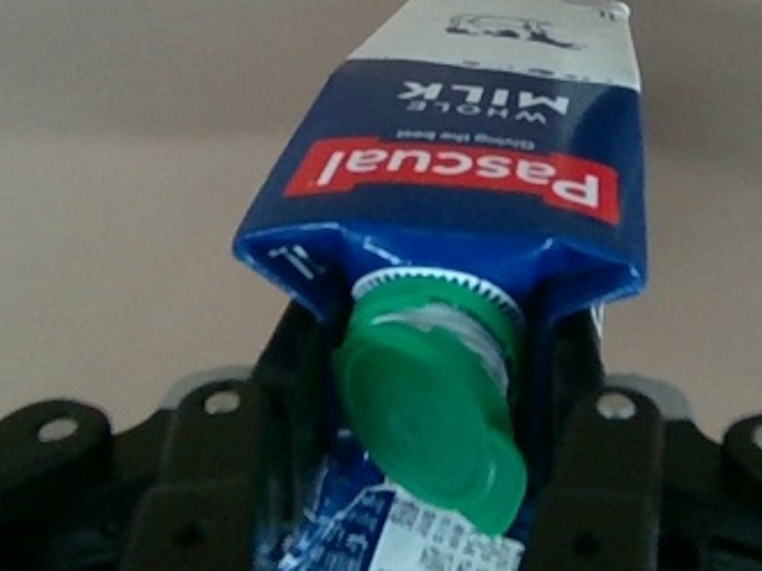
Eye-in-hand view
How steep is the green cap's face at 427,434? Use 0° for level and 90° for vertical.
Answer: 30°
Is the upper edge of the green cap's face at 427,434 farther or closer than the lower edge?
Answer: closer
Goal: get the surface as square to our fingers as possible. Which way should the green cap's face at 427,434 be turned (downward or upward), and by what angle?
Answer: turn it 7° up
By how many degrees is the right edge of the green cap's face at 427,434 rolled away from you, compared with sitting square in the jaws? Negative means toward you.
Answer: -25
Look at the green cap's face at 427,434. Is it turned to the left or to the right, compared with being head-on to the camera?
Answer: left
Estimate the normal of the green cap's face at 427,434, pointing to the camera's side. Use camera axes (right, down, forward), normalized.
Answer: x=-0.53, y=0.42, z=-0.74
